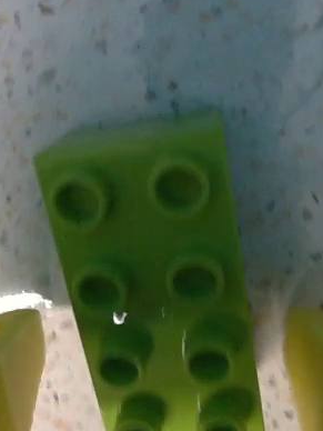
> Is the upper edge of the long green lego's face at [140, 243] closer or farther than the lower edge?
closer
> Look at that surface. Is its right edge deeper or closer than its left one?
closer
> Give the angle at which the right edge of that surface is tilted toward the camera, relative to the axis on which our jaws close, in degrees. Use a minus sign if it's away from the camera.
5
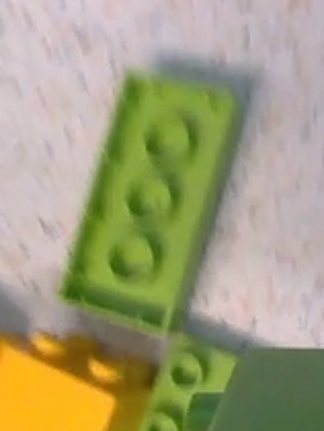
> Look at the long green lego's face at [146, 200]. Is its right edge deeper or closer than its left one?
closer
